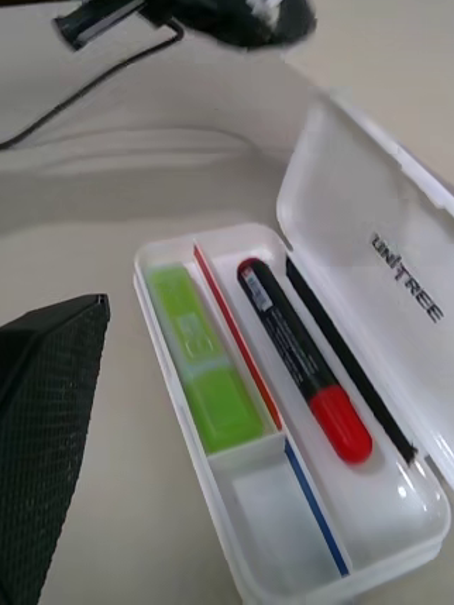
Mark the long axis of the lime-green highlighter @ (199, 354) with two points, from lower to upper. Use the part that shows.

(238, 446) and (162, 265)

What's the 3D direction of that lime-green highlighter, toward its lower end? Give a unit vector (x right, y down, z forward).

x=0.34, y=0.66, z=-0.67

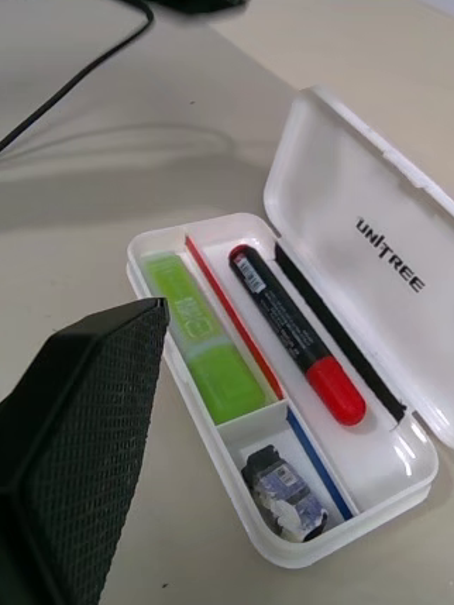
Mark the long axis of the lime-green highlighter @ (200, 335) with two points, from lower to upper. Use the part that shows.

(243, 417) and (158, 253)

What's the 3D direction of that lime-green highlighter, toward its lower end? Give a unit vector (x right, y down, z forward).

x=0.39, y=0.65, z=-0.65

